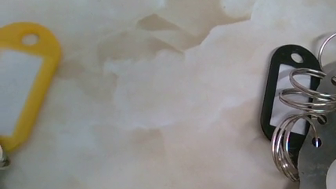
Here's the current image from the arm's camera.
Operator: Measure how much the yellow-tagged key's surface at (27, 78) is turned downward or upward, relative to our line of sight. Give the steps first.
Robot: Normal (right, down, forward): (0.00, -0.46, -0.89)
Result: Up by 31°
